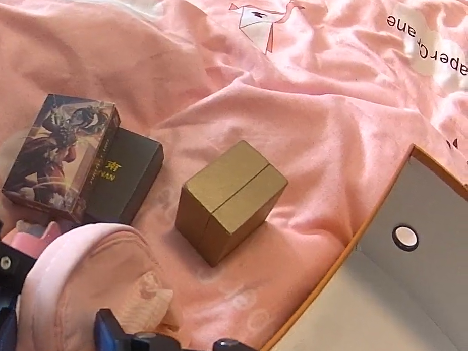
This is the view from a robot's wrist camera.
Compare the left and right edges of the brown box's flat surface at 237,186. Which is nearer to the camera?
Left
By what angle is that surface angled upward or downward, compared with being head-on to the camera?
Up by 32 degrees
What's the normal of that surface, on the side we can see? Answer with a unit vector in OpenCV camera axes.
x=0.20, y=-0.54, z=-0.82
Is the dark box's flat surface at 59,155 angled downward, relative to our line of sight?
No
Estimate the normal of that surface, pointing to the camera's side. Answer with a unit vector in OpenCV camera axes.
x=0.11, y=-0.43, z=-0.90
